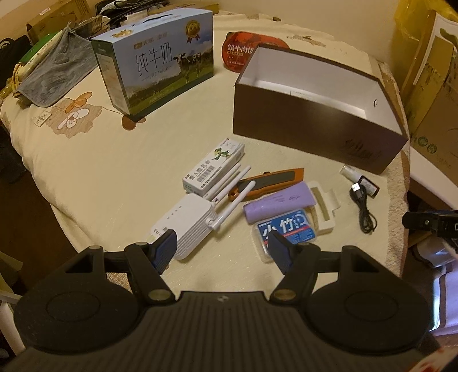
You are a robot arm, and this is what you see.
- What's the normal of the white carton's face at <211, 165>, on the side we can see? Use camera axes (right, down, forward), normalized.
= (0.04, -0.62, -0.78)
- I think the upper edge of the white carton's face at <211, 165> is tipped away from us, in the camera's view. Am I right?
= Yes.
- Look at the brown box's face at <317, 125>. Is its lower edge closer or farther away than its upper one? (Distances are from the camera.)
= Farther away.
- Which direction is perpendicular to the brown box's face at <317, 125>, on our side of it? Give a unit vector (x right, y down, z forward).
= (-0.28, 0.81, -0.51)
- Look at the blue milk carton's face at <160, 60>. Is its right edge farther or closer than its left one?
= Farther.
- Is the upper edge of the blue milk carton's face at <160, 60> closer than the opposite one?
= Yes.
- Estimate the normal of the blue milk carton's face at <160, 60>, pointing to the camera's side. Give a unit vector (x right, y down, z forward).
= (0.77, 0.54, -0.33)
